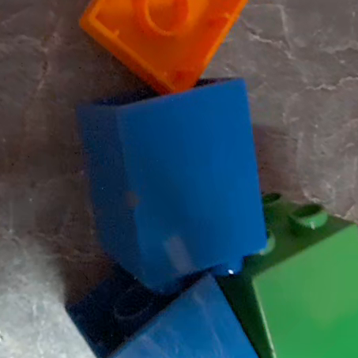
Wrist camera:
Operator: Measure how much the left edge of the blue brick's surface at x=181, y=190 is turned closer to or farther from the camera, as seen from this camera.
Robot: Closer by 26°
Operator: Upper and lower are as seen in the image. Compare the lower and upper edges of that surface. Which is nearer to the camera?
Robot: Upper
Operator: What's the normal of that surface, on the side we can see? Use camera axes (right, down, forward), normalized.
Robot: [0.43, 0.13, -0.89]
